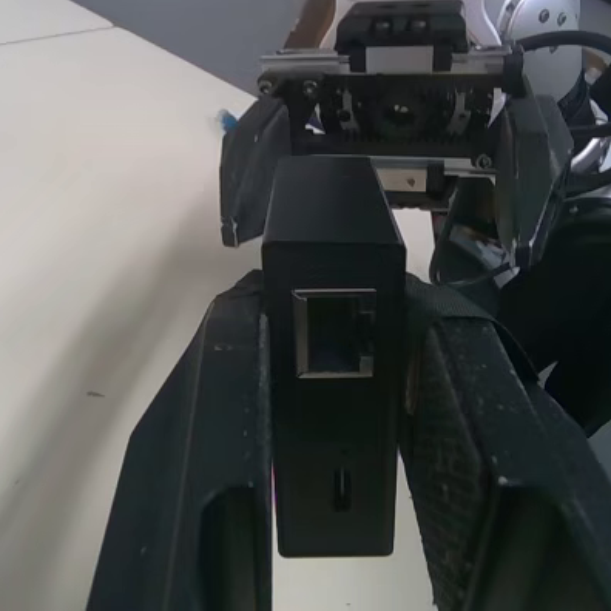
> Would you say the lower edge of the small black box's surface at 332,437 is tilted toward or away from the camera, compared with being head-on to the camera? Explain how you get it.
Normal (right, down, forward): [-0.08, 0.40, -0.91]
Result: Away
